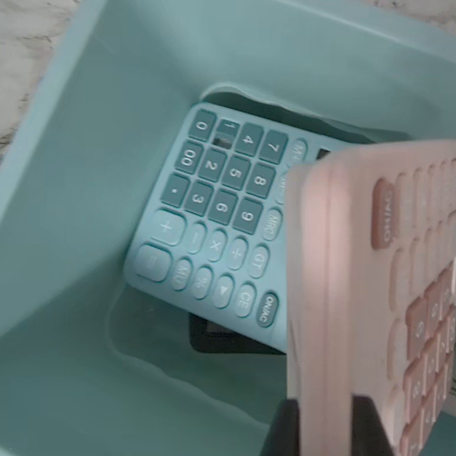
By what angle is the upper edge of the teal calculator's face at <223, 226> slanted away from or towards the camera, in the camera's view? 8° away
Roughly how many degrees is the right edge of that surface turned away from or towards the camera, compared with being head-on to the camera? 17° towards
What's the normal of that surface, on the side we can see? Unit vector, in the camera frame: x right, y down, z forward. (-0.27, -0.13, -0.95)
